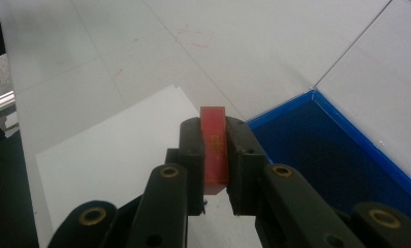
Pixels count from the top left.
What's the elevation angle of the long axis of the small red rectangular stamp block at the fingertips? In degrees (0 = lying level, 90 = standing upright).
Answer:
3 degrees
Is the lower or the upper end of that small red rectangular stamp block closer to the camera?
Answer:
lower
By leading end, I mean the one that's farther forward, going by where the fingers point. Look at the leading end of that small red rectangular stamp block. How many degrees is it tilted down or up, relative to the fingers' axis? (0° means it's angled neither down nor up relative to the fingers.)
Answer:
45 degrees up
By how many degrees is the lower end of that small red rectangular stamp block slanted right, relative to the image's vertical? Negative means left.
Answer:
4
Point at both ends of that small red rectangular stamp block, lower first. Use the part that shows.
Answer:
<218, 194> and <212, 106>
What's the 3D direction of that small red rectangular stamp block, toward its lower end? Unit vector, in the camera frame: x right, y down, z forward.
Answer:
[0.04, 0.89, -0.46]
